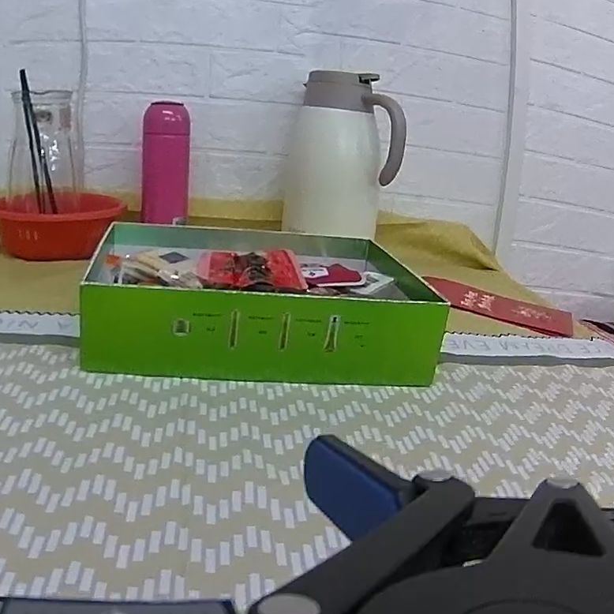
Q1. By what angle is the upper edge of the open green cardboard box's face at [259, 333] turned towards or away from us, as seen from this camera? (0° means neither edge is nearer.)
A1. Towards by 23°

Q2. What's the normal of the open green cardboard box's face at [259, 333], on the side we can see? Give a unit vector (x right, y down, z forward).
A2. (0.19, 0.35, -0.92)

